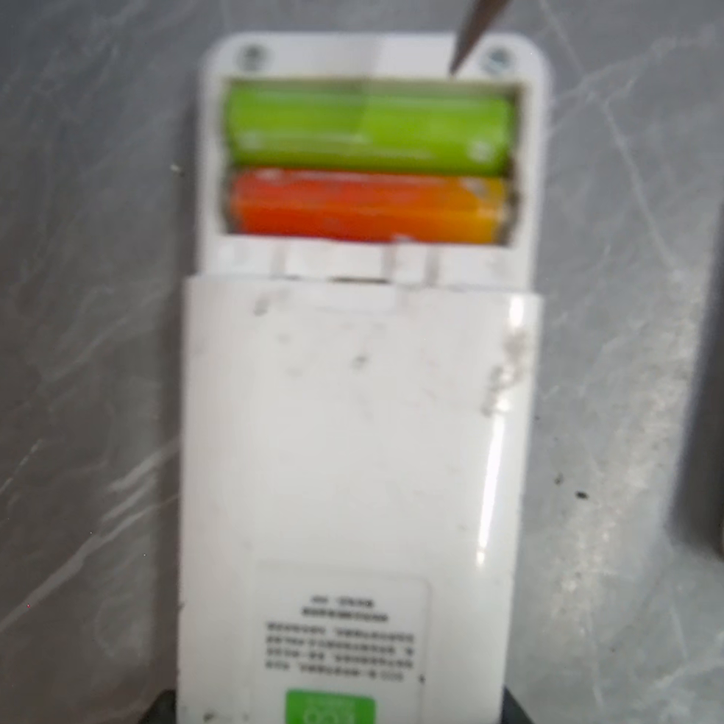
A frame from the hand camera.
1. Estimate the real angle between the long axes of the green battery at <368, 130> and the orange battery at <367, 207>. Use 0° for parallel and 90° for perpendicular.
1 deg
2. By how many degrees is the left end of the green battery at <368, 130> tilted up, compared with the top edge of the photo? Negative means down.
4
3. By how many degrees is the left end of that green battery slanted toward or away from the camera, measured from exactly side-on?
4 deg away from the camera
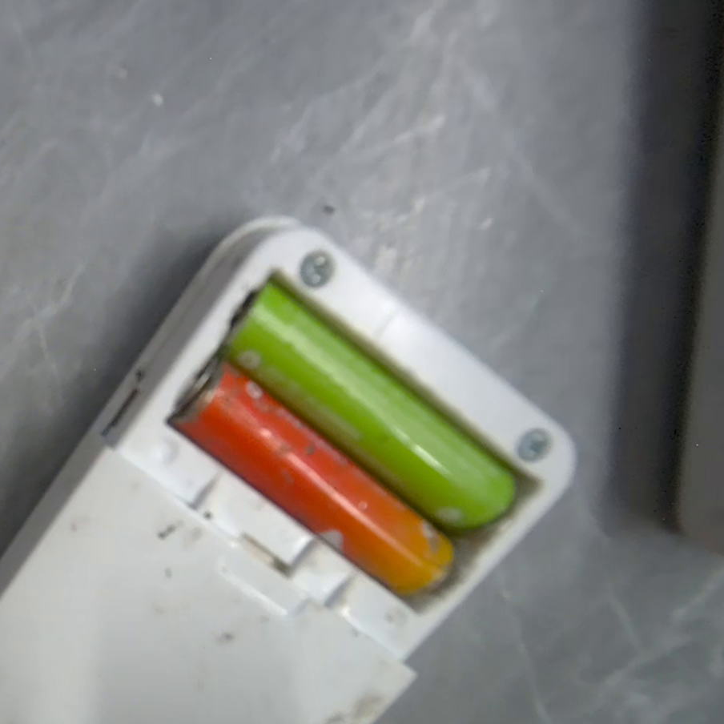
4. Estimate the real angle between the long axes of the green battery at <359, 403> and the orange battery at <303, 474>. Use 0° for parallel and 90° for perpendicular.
0 deg
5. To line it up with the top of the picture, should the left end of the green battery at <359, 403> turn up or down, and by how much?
turn it 40 deg down
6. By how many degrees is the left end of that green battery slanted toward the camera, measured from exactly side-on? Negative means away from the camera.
29
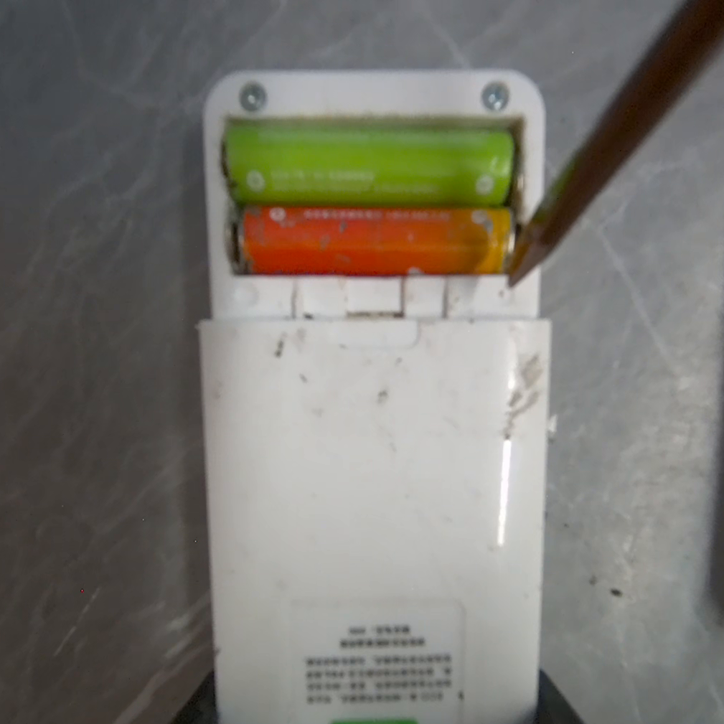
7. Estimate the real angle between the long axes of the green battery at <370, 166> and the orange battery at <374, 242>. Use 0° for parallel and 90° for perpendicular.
3 deg
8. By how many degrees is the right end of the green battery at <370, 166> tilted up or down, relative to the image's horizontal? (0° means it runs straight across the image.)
3 deg down
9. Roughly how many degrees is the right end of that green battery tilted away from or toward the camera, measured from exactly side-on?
1 deg toward the camera
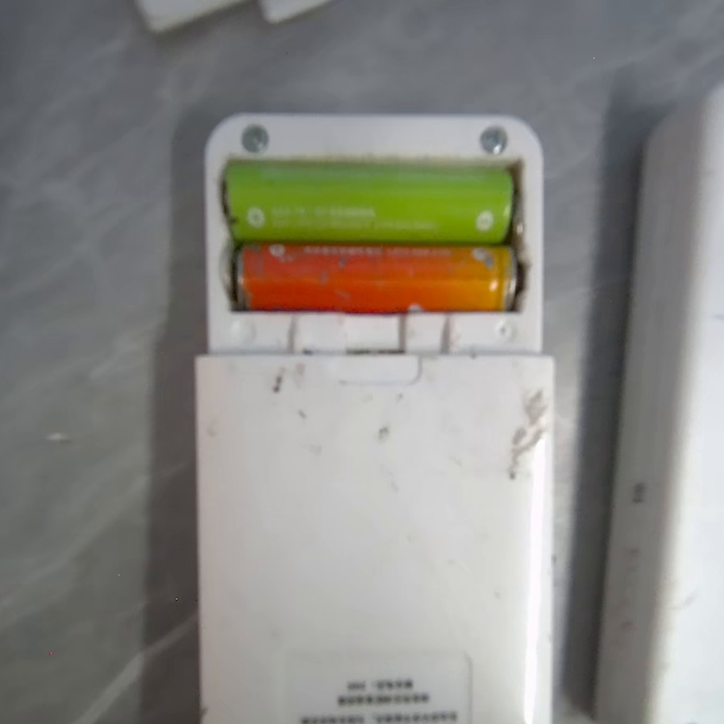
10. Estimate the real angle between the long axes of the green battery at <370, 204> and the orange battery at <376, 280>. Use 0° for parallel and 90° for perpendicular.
2 deg
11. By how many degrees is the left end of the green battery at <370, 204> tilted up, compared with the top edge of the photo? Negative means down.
0
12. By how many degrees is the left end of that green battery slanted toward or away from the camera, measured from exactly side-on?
5 deg toward the camera
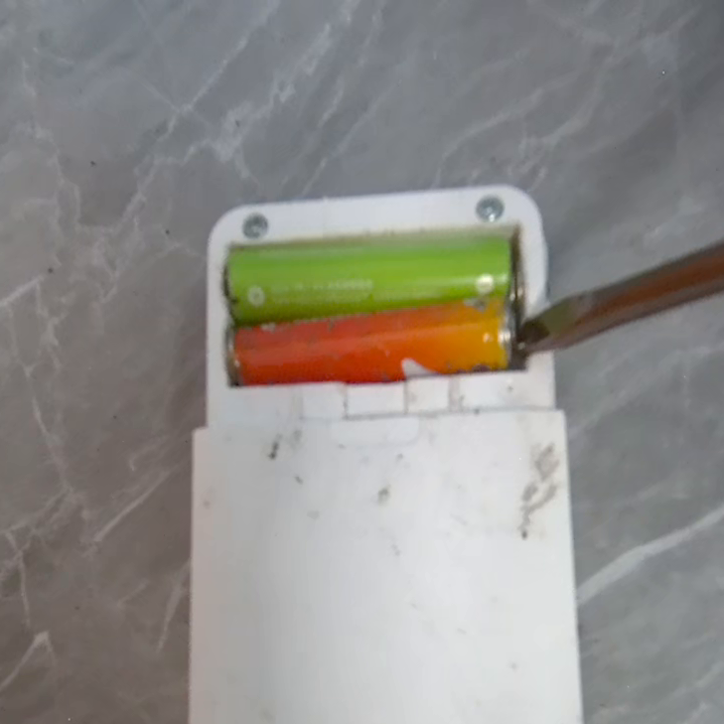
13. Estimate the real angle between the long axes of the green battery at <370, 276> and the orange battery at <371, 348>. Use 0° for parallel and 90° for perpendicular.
2 deg
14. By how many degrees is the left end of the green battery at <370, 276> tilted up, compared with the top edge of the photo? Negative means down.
-6
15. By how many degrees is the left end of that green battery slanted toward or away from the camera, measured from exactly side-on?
4 deg away from the camera
